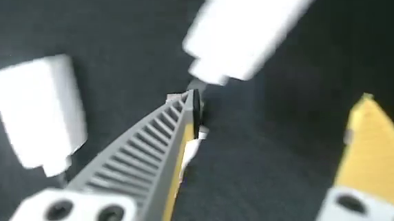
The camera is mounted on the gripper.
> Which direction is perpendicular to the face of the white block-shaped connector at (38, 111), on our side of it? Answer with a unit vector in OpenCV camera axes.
[-0.16, 0.34, -0.93]
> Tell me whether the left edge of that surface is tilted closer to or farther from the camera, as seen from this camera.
farther
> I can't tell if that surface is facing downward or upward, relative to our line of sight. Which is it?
down
